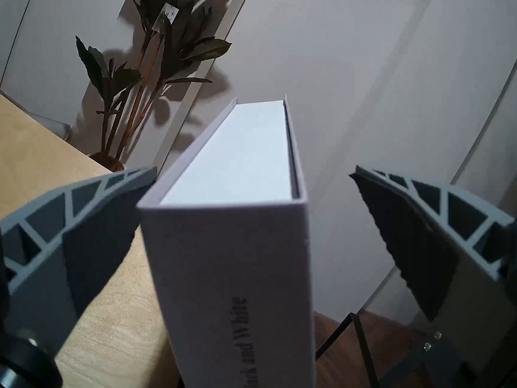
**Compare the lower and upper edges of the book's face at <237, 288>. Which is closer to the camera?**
upper

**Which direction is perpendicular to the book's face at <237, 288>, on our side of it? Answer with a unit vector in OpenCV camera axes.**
[-0.04, 0.45, -0.89]

